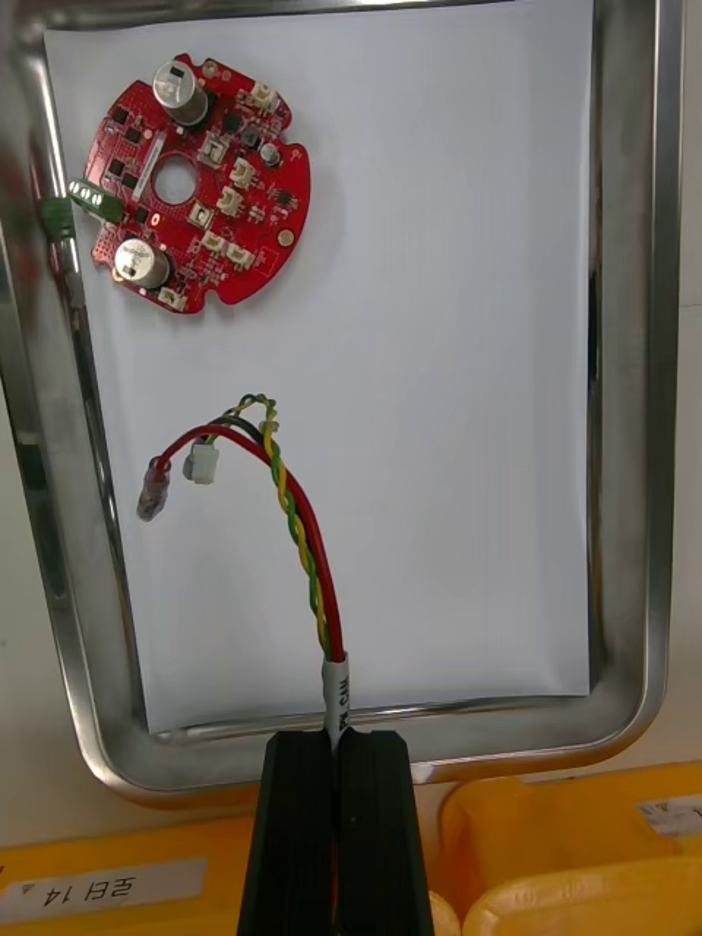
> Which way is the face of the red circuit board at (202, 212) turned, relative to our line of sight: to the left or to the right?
to the left
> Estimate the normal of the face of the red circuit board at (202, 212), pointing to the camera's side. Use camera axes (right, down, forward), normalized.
(-0.10, 0.12, -0.99)
